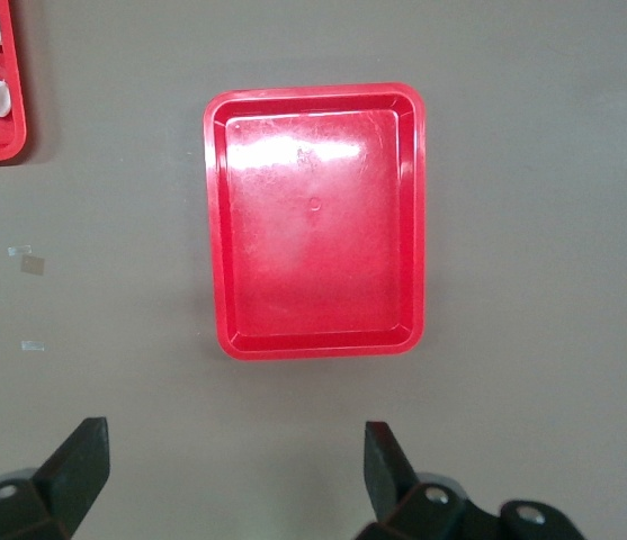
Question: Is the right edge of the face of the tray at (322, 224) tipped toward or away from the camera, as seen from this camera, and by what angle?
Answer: 6° away

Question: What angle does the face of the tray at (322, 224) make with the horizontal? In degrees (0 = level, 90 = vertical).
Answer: 0°

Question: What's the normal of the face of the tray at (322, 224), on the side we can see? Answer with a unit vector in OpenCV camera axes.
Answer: [0.08, 0.15, -0.99]

